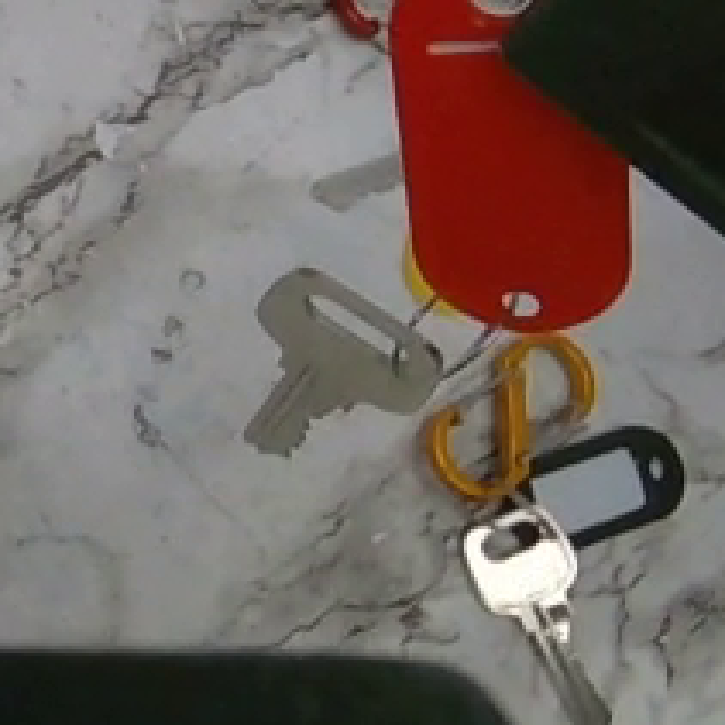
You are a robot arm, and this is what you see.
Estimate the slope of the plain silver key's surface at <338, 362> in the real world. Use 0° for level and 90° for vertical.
1 degree.
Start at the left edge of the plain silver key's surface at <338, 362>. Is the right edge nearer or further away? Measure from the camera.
Further away.
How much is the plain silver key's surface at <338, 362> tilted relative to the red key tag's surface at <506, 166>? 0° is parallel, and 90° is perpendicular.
65 degrees.
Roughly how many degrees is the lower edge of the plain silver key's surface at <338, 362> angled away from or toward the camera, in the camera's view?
Toward the camera by 11 degrees.
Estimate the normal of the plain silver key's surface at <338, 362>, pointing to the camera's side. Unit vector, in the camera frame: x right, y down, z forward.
(0.55, -0.16, -0.82)
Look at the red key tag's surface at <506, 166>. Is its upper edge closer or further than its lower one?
Closer.
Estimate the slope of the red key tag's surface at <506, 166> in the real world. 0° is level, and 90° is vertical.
67 degrees.
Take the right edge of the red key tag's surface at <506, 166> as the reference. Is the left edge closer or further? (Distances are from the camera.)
Further.
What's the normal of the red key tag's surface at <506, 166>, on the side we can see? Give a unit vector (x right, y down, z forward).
(-0.21, 0.61, -0.77)
